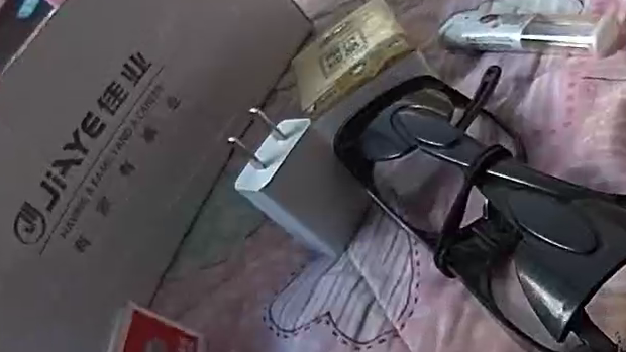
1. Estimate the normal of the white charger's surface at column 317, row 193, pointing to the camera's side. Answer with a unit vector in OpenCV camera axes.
x=0.56, y=0.03, z=-0.83
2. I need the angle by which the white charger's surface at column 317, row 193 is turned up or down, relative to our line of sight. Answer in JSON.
{"direction": "down", "degrees": 4}
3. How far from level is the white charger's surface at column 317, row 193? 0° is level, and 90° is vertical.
88°.
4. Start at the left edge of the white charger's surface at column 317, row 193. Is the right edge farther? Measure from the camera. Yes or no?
Yes.
